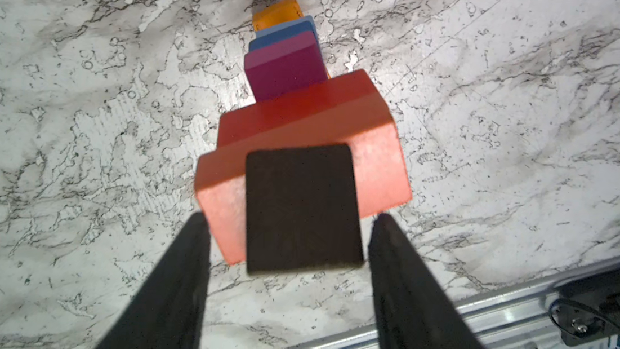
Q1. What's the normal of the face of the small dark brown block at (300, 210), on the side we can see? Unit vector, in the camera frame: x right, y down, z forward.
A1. (-0.05, -0.14, -0.99)

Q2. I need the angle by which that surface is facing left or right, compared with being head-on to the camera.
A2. Left by 4°

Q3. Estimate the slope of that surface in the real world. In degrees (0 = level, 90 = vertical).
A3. 50°

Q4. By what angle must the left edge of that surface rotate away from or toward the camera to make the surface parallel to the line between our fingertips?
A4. Turn it toward the camera by 6°

